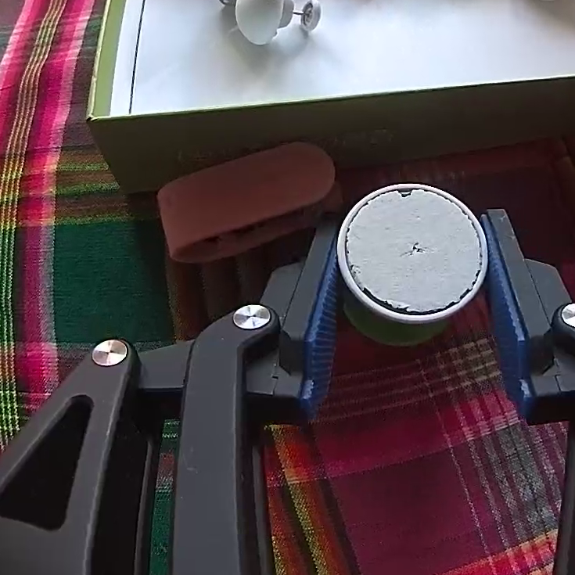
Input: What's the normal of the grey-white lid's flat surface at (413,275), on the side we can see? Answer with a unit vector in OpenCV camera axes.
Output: (-0.07, -0.27, -0.96)
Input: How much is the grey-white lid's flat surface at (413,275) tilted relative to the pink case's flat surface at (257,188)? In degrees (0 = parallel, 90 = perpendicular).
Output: 10 degrees
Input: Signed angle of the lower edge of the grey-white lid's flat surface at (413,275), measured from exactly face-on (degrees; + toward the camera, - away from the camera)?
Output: 18
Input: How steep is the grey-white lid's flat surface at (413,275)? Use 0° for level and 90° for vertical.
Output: 3 degrees
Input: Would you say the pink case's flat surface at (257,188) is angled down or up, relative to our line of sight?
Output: up
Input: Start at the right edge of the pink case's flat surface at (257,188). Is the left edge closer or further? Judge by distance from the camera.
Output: further
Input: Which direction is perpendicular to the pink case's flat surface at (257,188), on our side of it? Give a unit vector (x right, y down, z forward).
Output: (-0.10, -0.11, -0.99)
